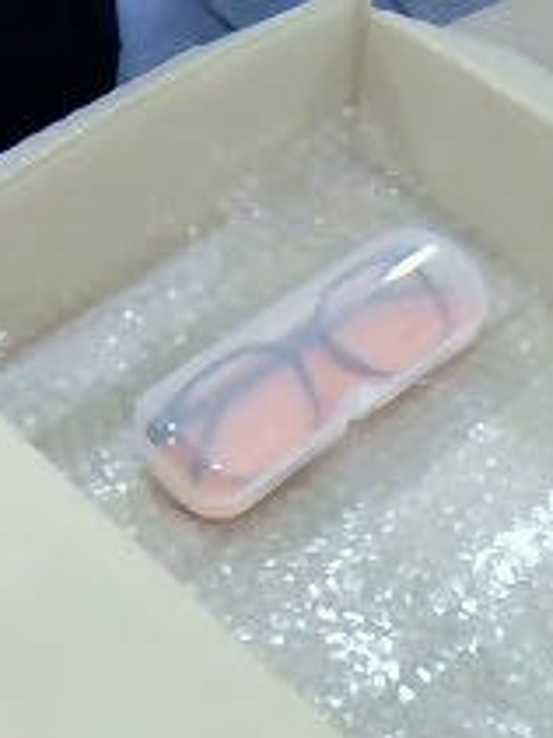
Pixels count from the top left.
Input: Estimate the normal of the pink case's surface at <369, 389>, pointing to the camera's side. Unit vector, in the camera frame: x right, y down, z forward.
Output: [0.12, -0.47, -0.87]
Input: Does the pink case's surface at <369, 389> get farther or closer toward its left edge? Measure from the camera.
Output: closer
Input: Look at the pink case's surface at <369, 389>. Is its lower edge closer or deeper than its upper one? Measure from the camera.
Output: closer
